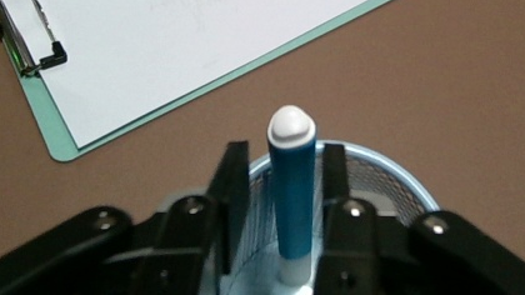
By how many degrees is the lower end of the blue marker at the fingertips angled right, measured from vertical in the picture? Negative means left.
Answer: 3
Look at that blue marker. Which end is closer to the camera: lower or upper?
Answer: the upper end
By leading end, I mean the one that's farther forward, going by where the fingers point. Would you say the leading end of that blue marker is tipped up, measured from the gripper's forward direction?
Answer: no
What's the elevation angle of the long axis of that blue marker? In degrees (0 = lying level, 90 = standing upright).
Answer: 78 degrees
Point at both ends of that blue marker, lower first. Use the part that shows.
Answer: 298,286 and 289,105
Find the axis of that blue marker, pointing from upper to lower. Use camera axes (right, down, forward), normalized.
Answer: [0.08, 0.59, 0.80]
